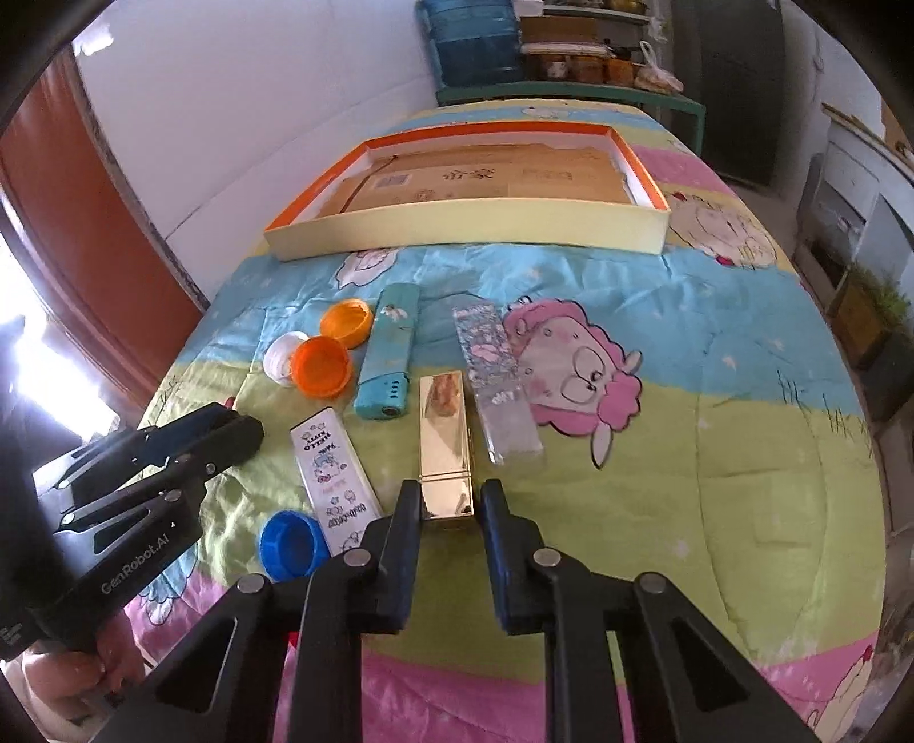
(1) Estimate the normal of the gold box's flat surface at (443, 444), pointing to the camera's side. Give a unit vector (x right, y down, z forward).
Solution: x=-0.10, y=-0.67, z=-0.74
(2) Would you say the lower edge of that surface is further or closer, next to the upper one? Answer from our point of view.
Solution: closer
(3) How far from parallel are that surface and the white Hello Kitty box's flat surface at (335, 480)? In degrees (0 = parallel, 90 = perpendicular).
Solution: 6°
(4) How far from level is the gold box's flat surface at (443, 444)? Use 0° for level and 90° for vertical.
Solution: 6°
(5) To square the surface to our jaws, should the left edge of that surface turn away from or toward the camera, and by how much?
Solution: turn it toward the camera by 7°
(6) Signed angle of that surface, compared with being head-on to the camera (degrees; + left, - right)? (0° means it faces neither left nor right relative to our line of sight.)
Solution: 9
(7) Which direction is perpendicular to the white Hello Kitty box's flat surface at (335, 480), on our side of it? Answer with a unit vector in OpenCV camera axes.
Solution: x=-0.18, y=-0.61, z=-0.77
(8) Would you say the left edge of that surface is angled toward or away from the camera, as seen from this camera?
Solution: away
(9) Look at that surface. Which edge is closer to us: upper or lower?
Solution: lower
